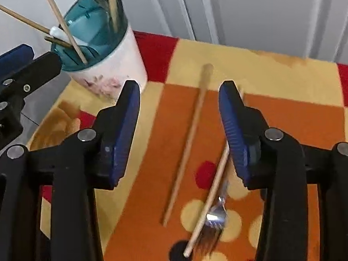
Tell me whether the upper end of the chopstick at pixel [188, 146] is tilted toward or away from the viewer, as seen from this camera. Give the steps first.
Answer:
Ends: upper [209, 63]; lower [163, 225]
Axis, lower to upper (right, down, forward): x=0.27, y=-0.92, z=0.29
Result: Away.
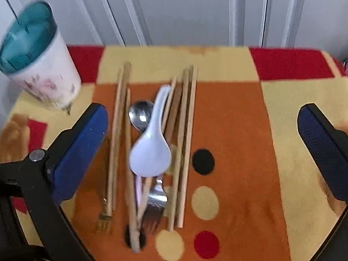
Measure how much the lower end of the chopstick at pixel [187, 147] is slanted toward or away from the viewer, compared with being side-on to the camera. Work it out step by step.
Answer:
Ends: lower [180, 228]; upper [195, 65]
Axis, upper to lower (right, down, forward): x=-0.13, y=0.92, z=-0.37
Result: Toward by 21 degrees.
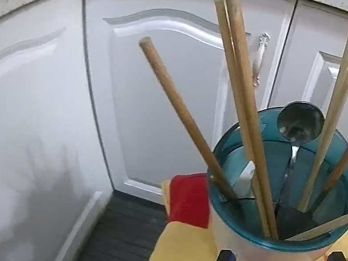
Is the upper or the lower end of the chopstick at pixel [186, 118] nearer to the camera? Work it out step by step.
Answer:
Ends: upper [143, 37]; lower [233, 199]
Axis, lower to upper (right, down, forward): x=-0.42, y=-0.62, z=-0.66
Result: Upper.
